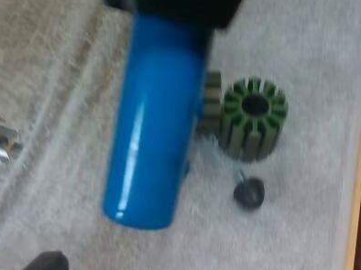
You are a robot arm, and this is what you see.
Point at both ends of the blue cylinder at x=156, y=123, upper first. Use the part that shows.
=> x=172, y=20 and x=139, y=228
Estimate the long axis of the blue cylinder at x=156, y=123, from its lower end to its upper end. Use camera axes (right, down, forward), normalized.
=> (0.16, -0.93, -0.32)
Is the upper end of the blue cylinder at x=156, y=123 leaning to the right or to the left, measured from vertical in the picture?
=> to the right
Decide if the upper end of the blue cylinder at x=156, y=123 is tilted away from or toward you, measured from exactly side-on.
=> toward me
